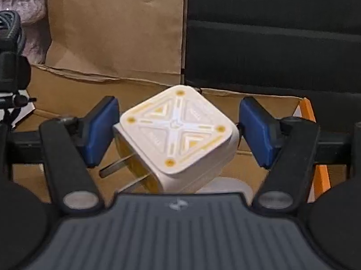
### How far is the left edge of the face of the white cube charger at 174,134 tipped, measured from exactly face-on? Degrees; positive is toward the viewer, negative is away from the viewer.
5

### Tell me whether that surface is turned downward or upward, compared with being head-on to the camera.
Up.

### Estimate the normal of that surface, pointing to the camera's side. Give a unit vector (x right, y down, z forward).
(0.07, -0.65, -0.75)

